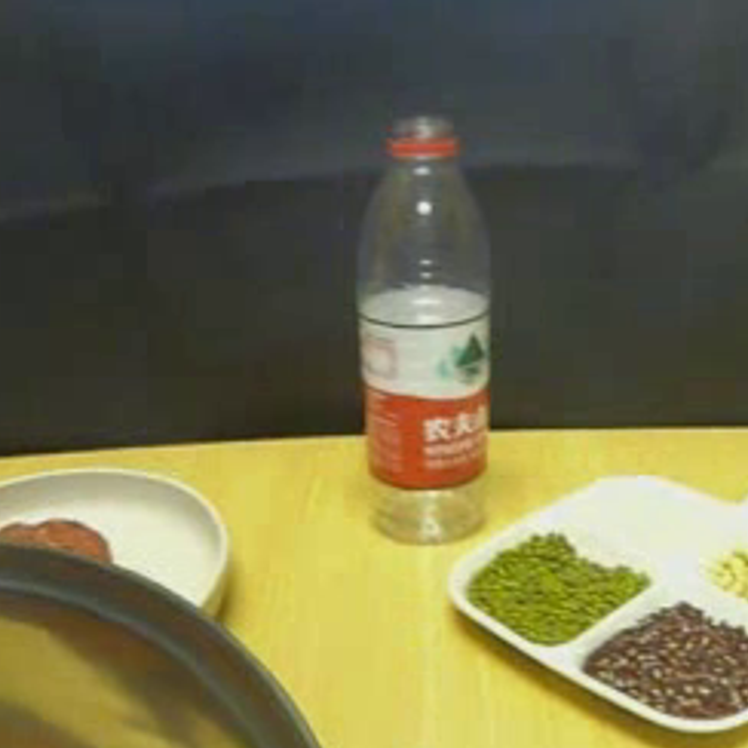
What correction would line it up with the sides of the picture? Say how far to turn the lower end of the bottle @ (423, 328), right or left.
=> 0°.
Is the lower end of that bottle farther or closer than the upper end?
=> Farther.
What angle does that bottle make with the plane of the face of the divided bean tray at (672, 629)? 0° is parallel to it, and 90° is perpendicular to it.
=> 77°.
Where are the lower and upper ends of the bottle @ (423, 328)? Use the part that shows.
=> (424, 541) and (423, 117)
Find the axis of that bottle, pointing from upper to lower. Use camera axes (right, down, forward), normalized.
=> (0.02, 0.98, 0.20)
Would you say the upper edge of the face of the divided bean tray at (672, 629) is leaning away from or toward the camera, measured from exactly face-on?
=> Away.
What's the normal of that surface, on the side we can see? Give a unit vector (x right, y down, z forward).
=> (-0.09, -0.91, -0.41)
